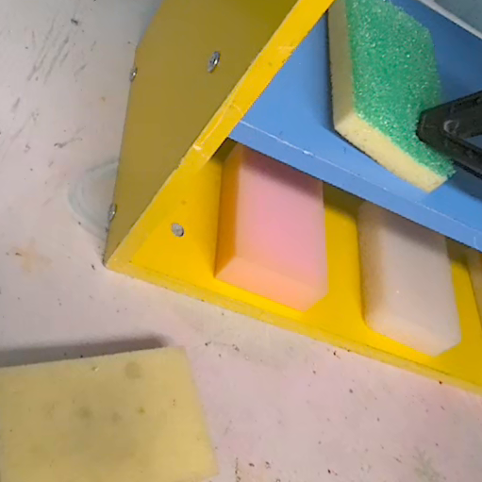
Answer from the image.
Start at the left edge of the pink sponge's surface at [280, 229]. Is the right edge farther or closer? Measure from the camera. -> Farther.
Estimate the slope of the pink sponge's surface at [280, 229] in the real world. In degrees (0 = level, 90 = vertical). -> 2°.
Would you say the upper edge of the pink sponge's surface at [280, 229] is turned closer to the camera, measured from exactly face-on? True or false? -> False.
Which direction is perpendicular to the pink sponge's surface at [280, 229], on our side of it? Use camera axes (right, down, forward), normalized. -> [0.48, -0.50, -0.72]
